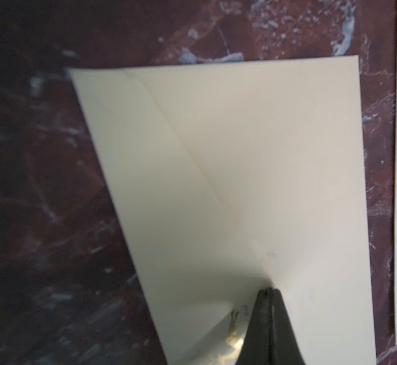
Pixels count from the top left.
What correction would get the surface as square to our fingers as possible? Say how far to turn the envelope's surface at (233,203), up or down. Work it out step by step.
Normal (right, down, forward): x=0.03, y=0.15, z=-0.99
Fingers: x=0.29, y=-0.45, z=0.84
Result: turn it down by 18 degrees

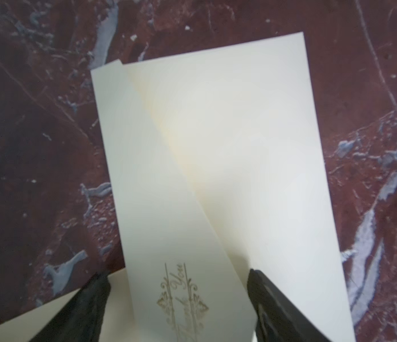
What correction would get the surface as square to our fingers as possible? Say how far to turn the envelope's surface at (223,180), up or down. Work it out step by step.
Normal (right, down, forward): x=0.16, y=-0.01, z=-0.99
Fingers: x=-0.10, y=-0.45, z=0.89
Result: turn it down by 27 degrees

